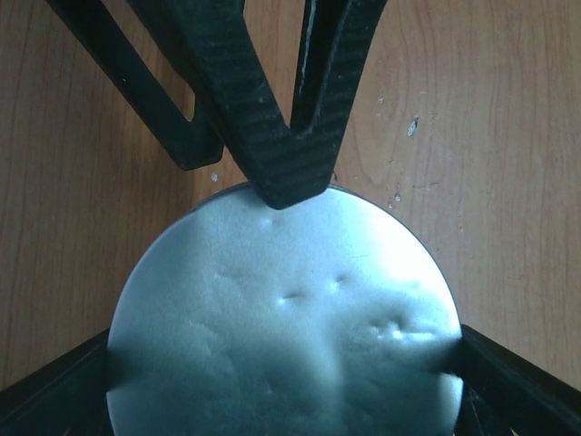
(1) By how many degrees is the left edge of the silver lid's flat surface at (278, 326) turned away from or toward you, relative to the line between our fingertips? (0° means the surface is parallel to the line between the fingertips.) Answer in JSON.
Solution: {"direction": "toward", "degrees": 1}
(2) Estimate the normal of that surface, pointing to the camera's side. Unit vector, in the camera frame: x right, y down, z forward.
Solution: x=0.01, y=-0.07, z=-1.00
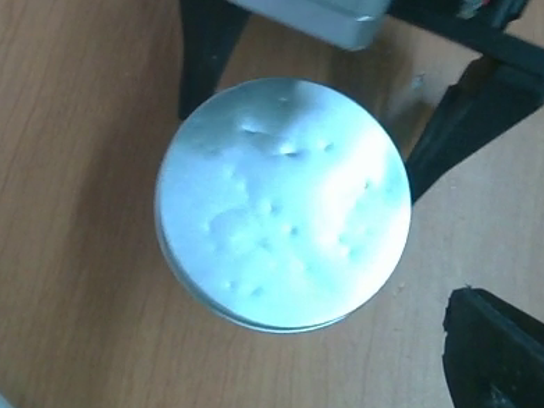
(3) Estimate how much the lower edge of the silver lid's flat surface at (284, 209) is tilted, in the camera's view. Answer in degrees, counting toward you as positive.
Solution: 10
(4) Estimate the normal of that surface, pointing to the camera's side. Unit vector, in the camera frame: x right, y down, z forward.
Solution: x=0.14, y=-0.19, z=-0.97
